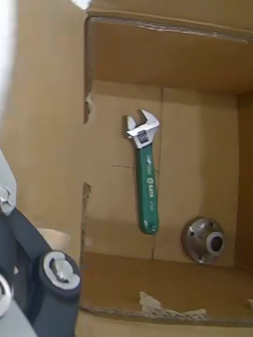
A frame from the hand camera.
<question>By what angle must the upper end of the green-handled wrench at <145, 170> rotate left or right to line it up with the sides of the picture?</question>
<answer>Turn it 4 degrees right</answer>
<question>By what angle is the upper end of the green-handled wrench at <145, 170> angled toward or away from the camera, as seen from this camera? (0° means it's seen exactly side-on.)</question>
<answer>3 degrees away</answer>
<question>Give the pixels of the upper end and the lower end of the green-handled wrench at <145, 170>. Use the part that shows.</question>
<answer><140, 109> and <149, 234></answer>
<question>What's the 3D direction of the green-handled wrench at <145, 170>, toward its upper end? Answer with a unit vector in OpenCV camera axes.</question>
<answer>(-0.01, -1.00, 0.05)</answer>
